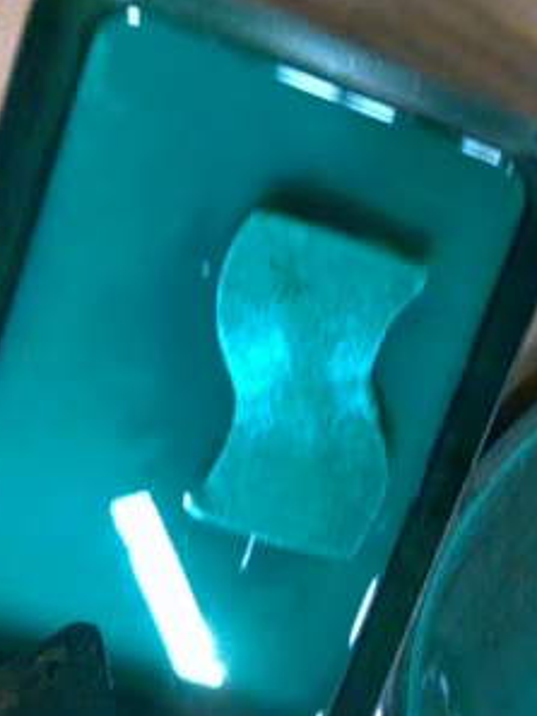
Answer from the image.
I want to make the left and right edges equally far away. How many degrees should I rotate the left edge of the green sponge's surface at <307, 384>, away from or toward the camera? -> 0°
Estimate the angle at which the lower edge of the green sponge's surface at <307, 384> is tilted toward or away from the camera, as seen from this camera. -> Away from the camera by 14°
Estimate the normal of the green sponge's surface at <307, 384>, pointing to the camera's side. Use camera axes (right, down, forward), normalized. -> x=-0.04, y=0.20, z=-0.98
